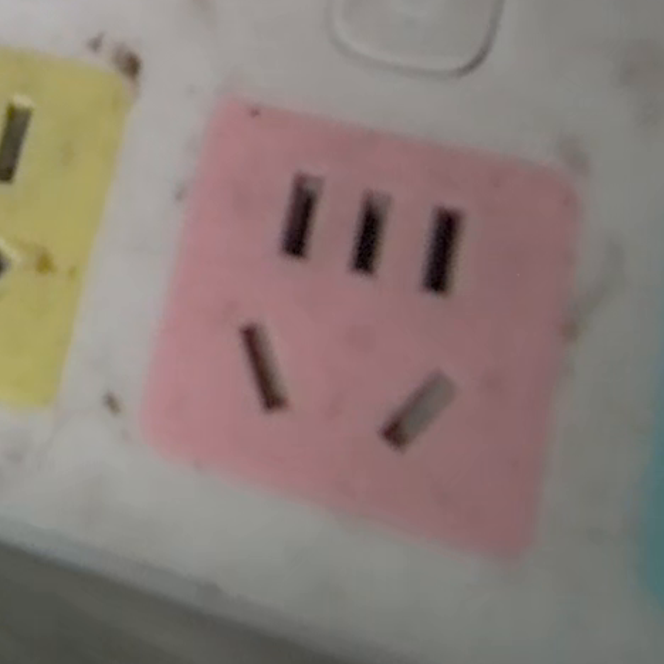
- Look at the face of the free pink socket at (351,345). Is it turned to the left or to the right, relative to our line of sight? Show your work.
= Normal (right, down, forward): [0.20, -0.14, -0.97]
Result: right
